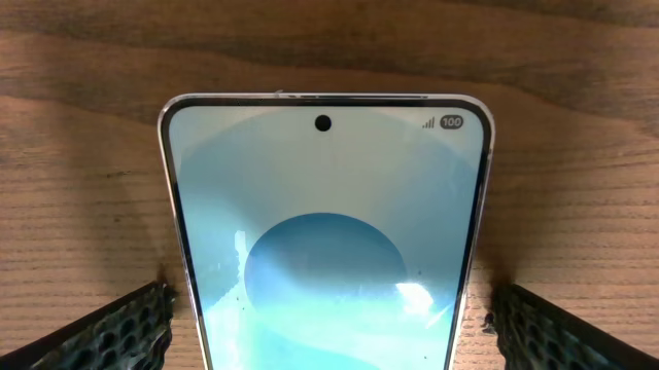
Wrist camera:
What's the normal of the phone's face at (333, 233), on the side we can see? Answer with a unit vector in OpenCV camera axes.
[-0.01, 0.33, -0.94]
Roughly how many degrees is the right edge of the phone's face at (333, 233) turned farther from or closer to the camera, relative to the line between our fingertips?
0 deg
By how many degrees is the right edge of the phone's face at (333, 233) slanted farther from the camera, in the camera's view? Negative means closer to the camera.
0
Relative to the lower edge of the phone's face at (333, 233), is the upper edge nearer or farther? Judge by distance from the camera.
Nearer
